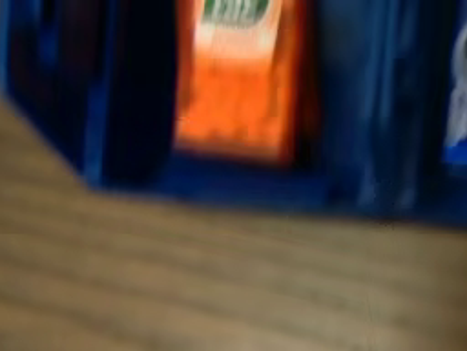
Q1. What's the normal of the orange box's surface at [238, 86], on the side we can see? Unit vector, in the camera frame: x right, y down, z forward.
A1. (-0.38, 0.01, -0.92)

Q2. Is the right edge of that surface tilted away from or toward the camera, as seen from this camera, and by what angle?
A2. Toward the camera by 22 degrees

